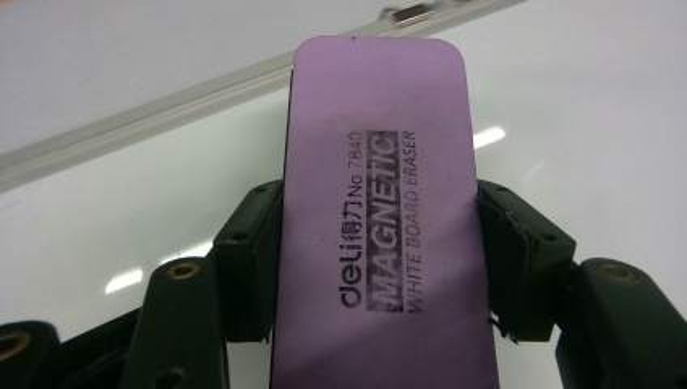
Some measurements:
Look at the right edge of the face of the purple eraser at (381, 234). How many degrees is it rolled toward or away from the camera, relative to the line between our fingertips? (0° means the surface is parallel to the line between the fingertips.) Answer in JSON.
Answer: {"direction": "away", "degrees": 1}
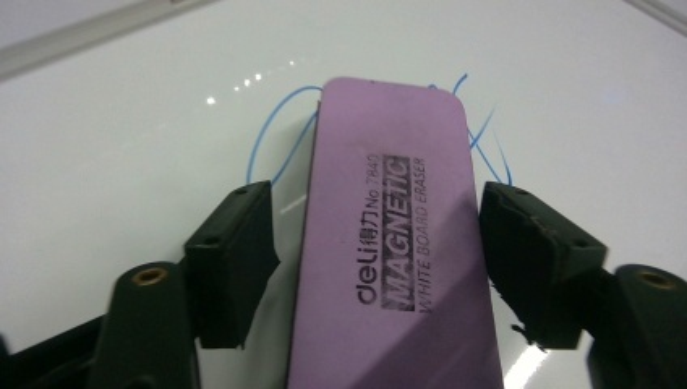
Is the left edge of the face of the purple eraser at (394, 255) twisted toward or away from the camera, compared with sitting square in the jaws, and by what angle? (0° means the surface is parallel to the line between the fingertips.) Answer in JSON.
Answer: {"direction": "toward", "degrees": 5}
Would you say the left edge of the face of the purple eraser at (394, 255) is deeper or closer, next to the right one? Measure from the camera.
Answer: Closer.
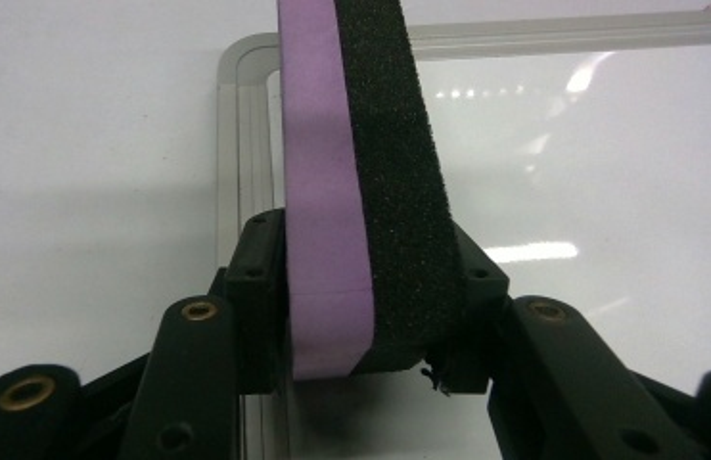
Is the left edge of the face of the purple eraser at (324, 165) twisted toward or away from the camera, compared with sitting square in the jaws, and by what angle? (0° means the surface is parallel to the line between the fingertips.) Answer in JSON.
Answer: {"direction": "away", "degrees": 2}
